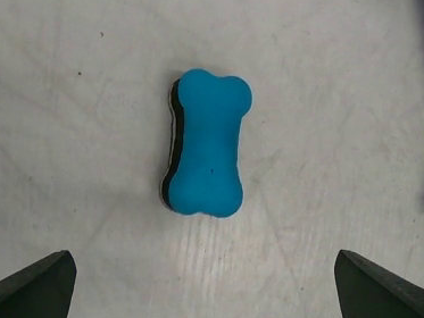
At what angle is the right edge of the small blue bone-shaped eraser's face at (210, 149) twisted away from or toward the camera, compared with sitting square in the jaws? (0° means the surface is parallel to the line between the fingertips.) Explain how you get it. Normal (right, down, forward): x=0.31, y=-0.07, z=-0.95
Line between the fingertips: x=1.00, y=0.00, z=0.00
Result: 18 degrees away from the camera.
